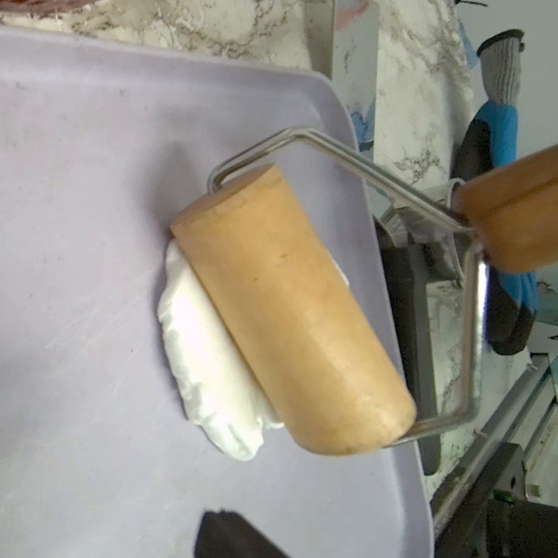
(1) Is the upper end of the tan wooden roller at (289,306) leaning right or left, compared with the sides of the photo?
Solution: left
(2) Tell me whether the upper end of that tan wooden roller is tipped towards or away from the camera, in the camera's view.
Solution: towards the camera
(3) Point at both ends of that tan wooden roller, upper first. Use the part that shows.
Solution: (224,183) and (364,452)
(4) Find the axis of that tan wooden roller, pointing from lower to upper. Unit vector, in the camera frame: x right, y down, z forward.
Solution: [-0.41, -0.86, -0.29]
